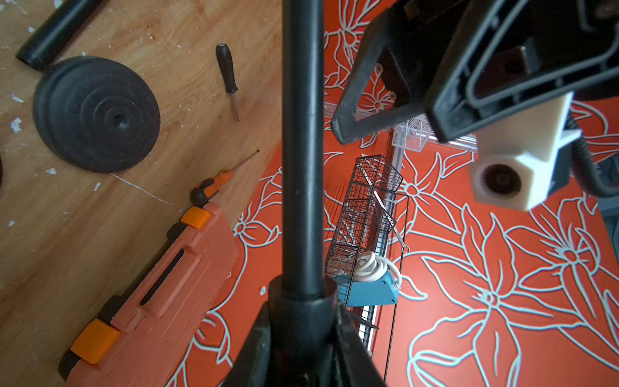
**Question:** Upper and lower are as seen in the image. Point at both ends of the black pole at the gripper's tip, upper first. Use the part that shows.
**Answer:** x=305, y=0 and x=300, y=299

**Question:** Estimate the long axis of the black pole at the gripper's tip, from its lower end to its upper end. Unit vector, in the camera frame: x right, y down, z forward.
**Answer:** [0.02, -1.00, -0.03]

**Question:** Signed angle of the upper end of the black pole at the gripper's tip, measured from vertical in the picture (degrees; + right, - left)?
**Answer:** 1

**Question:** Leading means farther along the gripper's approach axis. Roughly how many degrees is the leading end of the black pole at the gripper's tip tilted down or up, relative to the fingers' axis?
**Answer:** 64° up

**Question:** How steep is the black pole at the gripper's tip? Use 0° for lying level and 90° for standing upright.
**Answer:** 15°

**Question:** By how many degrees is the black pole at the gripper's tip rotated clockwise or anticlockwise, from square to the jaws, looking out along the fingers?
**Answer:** 1° clockwise

